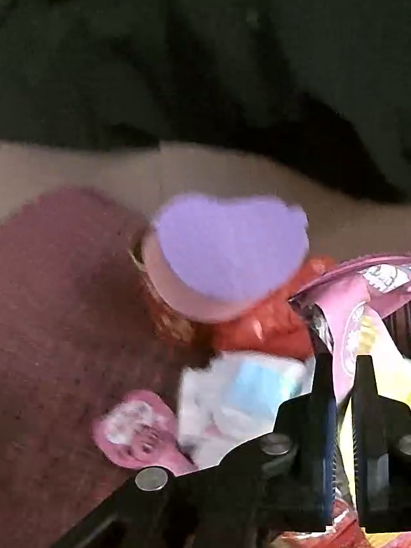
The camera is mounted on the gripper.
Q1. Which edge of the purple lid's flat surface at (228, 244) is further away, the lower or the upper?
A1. The upper edge

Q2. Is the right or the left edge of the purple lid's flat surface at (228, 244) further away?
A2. The right edge

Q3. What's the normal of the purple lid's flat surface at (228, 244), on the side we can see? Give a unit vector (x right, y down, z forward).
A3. (0.37, -0.39, -0.84)

